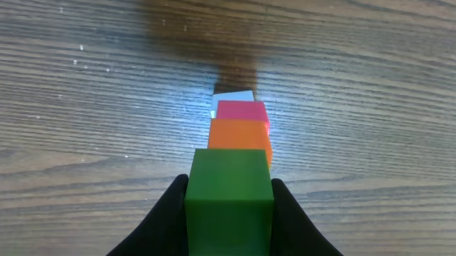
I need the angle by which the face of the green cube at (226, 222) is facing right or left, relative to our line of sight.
0 degrees
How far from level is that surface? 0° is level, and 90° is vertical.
5 degrees
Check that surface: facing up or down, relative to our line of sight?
Down
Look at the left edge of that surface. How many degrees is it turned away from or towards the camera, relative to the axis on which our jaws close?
1 degree towards the camera
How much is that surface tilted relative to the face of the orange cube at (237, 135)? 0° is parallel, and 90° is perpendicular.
75 degrees
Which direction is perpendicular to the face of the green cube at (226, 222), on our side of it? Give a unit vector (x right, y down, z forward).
x=0.01, y=0.39, z=-0.92
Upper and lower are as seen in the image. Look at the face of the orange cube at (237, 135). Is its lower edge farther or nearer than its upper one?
Nearer
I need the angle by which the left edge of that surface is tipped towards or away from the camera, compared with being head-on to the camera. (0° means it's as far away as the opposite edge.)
3 degrees towards the camera
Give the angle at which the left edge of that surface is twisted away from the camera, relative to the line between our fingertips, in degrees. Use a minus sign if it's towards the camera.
0
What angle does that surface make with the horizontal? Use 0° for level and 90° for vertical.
80 degrees
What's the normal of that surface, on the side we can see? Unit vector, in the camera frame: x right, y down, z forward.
x=0.02, y=-0.79, z=-0.61
